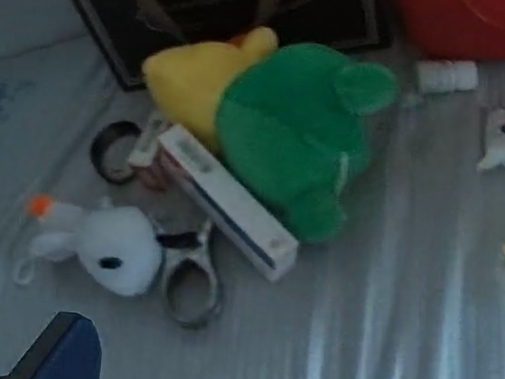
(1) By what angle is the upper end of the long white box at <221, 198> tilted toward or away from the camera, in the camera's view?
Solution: Away from the camera by 24 deg.
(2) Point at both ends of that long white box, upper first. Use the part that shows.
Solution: <153, 126> and <291, 268>
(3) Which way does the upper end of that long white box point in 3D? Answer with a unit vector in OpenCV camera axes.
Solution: x=-0.66, y=-0.65, z=0.37
